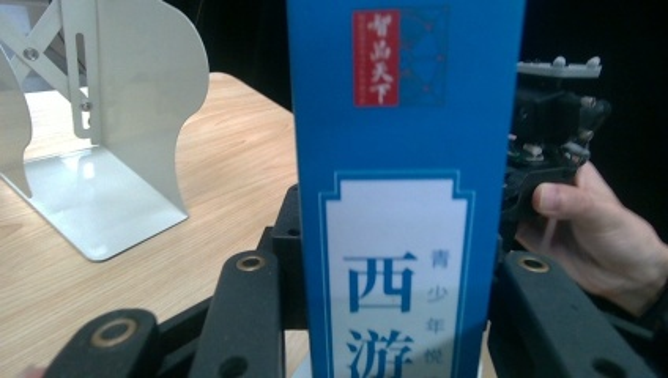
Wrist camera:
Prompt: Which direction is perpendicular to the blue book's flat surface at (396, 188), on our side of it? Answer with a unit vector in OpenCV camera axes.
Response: [-0.04, 0.33, -0.94]

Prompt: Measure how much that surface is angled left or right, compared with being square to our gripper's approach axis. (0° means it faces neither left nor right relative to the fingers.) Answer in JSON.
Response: {"direction": "left", "degrees": 2}

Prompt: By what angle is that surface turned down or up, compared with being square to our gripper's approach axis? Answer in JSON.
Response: {"direction": "down", "degrees": 2}

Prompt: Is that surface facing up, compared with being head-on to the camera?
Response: No.

